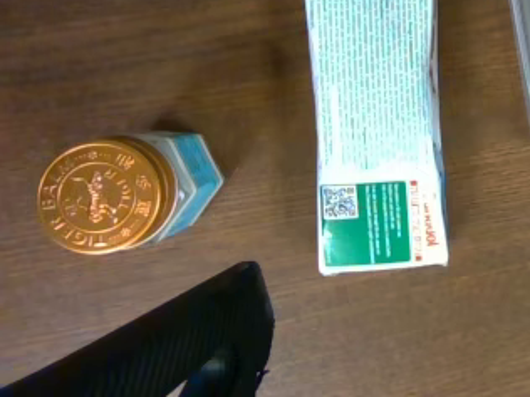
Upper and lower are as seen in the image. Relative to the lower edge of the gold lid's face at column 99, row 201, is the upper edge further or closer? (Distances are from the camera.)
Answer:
Closer
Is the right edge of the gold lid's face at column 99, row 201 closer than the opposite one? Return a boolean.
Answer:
True
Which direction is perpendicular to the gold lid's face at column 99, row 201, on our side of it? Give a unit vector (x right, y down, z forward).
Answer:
(-0.33, 0.15, -0.93)
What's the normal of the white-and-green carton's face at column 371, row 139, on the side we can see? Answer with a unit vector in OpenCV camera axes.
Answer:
(-0.28, 0.18, -0.94)
